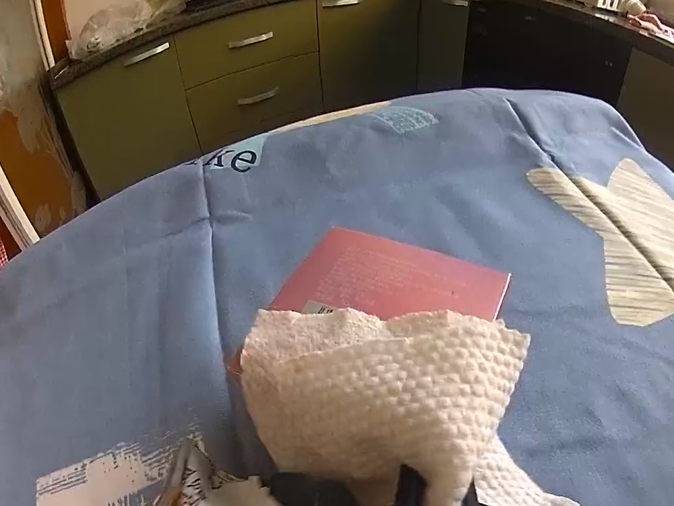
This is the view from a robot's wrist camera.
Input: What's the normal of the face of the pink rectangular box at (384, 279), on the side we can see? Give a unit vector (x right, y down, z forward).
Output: (-0.11, -0.81, -0.57)
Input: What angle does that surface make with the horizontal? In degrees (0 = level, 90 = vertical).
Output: 7 deg
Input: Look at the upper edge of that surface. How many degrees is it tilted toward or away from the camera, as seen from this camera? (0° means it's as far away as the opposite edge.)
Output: 51 deg away
